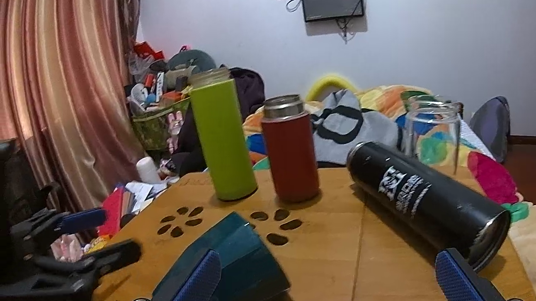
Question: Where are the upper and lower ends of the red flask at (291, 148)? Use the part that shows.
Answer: (283, 95) and (299, 201)

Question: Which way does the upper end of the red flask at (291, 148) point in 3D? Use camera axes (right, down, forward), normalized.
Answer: [-0.18, -0.94, -0.31]

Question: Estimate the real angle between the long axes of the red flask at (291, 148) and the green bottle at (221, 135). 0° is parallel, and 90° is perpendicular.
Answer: 1 degree

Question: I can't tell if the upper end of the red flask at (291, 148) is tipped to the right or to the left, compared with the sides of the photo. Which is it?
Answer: Left

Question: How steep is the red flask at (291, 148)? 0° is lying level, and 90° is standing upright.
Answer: 88 degrees

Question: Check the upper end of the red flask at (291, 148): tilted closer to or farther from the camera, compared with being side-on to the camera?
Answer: Closer

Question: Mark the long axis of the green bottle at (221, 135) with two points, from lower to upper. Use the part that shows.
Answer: (238, 199) and (209, 70)

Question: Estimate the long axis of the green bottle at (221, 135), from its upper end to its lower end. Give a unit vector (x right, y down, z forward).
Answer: [0.19, 0.94, 0.29]

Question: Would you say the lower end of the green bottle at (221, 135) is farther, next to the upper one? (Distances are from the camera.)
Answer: Yep

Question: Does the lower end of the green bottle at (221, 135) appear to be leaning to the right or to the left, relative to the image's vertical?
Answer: Right

